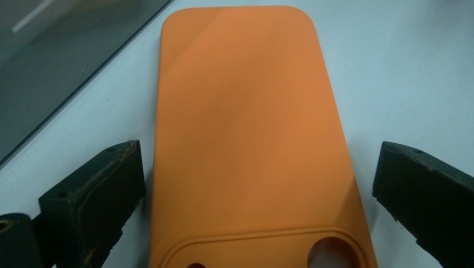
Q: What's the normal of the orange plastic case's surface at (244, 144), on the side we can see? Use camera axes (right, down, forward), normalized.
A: [0.03, -0.40, -0.92]
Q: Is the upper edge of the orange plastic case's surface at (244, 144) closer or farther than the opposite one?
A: Farther
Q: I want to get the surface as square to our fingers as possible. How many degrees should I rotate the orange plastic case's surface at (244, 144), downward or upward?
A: Turn it downward by 41°
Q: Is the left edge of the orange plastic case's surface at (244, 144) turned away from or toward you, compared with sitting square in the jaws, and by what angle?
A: Toward me by 2°
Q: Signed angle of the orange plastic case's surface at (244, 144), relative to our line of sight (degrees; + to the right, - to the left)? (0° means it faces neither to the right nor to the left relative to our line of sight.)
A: 4
